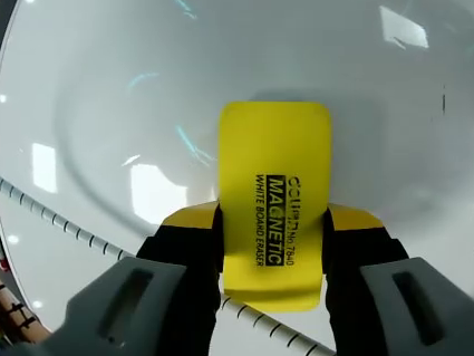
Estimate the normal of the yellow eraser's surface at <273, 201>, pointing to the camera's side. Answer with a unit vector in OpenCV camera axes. (-0.14, 0.10, -0.99)
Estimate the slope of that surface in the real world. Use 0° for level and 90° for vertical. 4 deg
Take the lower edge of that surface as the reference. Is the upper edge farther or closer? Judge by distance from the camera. Closer
